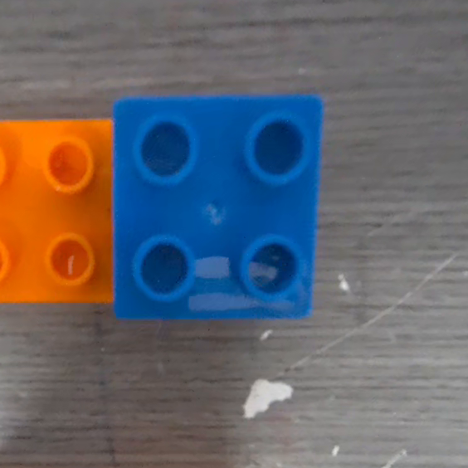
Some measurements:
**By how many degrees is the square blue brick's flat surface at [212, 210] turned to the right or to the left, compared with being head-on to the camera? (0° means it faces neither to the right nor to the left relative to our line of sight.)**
To the right by 8°

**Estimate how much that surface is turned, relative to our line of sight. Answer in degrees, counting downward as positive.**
0

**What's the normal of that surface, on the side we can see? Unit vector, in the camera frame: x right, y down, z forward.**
(0.18, 0.04, -0.98)

